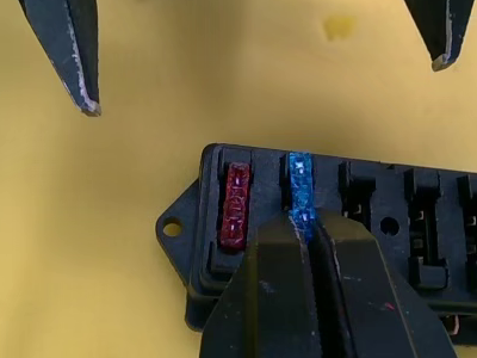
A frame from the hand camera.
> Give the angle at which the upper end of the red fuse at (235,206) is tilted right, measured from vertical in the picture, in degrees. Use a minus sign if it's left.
6
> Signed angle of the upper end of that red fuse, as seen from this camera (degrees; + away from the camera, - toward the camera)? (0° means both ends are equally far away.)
16
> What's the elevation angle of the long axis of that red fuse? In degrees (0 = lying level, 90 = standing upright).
1 degree.
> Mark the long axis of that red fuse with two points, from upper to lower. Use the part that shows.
(240,162) and (230,250)
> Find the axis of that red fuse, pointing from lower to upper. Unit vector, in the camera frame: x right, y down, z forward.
(0.10, -0.94, 0.33)
